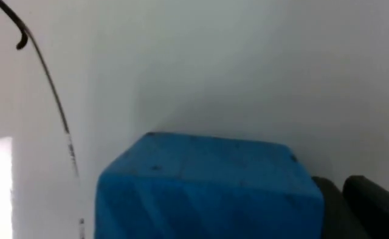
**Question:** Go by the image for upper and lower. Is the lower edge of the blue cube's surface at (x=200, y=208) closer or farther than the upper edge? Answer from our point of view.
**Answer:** Farther

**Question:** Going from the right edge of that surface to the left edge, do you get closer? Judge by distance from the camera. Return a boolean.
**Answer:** False

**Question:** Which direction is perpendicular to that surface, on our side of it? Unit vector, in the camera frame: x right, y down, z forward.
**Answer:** x=-0.15, y=0.09, z=-0.98

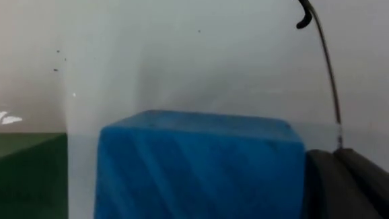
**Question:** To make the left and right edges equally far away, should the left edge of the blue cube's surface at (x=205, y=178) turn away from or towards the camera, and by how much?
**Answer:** Turn it 4° towards the camera

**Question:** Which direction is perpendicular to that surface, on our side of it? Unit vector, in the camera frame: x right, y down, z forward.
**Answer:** x=-0.09, y=0.03, z=-1.00

